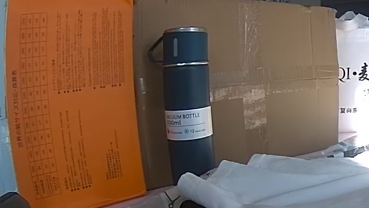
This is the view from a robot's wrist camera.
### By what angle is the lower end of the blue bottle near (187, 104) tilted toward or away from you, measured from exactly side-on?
away by 6 degrees

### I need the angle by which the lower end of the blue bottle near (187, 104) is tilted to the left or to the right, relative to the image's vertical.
right by 1 degree

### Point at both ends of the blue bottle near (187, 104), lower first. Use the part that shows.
(192, 181) and (188, 26)

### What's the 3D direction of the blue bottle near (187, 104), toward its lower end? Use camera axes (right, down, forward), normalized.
x=0.04, y=0.99, z=0.10

